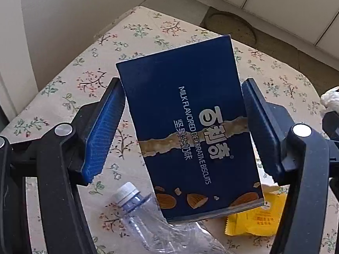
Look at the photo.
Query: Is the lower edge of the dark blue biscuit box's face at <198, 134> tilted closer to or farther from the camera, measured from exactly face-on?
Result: Farther from the camera.
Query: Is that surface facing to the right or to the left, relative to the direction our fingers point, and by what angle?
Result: To the left by 3°.
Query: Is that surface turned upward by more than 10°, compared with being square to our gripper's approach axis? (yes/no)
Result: Yes.
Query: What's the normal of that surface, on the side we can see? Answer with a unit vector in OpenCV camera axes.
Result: x=-0.10, y=0.26, z=-0.96
